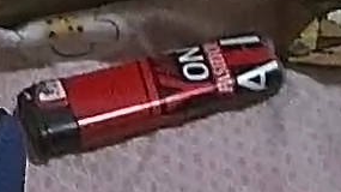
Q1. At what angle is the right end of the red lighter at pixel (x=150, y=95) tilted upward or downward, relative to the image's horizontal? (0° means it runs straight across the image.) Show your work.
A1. Ends: right (x=280, y=55); left (x=19, y=131)
Result: up by 16 degrees

